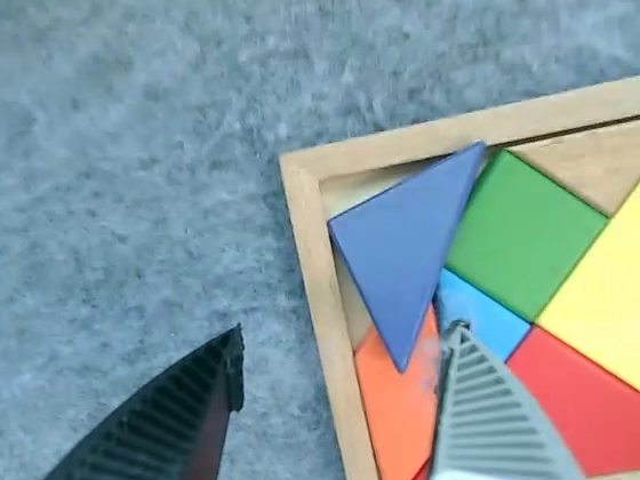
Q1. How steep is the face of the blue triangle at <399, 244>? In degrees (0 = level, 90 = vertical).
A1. 8°

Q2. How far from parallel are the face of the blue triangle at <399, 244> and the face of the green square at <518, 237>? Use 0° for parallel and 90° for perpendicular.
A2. 8°

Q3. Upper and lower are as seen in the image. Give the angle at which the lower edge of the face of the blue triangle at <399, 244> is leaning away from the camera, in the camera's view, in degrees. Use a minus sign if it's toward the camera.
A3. -4

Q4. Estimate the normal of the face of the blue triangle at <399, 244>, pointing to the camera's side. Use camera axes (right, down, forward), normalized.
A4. x=-0.02, y=-0.08, z=-1.00

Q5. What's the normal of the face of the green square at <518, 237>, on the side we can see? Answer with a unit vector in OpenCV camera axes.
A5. x=0.01, y=0.06, z=-1.00

